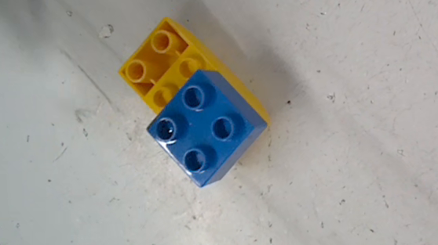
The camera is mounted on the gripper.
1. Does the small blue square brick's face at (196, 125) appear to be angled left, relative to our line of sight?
yes
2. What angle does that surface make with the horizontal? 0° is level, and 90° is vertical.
1 deg
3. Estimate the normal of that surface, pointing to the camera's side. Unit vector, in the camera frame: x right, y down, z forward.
[-0.32, 0.03, -0.95]
